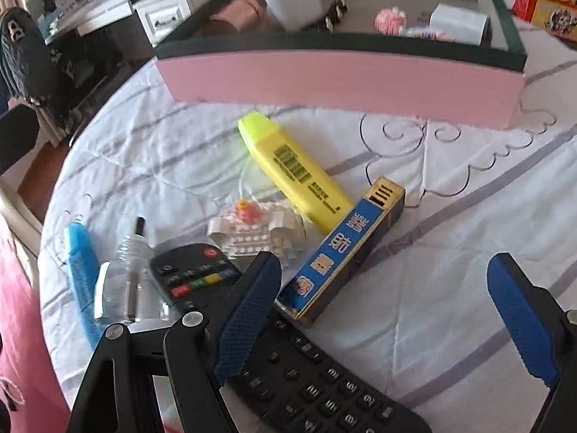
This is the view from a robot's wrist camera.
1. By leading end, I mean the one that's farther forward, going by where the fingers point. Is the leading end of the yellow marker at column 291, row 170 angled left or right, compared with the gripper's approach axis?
left
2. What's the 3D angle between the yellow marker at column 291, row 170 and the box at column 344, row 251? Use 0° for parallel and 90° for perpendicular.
80°
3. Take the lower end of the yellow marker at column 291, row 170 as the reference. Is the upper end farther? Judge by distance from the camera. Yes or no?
yes
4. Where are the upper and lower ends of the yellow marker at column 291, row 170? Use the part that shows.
column 244, row 116 and column 339, row 222
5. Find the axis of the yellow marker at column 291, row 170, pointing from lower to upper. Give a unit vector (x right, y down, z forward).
[-0.57, -0.68, 0.46]
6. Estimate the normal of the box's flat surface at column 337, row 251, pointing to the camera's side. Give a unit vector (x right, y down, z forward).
[-0.25, -0.48, -0.84]
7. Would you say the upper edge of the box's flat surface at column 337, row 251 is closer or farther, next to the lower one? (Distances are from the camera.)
farther
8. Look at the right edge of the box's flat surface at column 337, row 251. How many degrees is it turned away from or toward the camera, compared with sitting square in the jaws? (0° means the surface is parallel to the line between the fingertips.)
0°
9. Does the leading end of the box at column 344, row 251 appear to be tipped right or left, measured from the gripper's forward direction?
right
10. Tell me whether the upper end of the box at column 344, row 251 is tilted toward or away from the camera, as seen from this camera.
away
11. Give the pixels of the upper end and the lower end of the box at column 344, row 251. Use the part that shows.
column 399, row 184 and column 288, row 316
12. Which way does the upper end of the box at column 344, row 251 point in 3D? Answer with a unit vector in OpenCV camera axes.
[0.68, -0.70, 0.20]
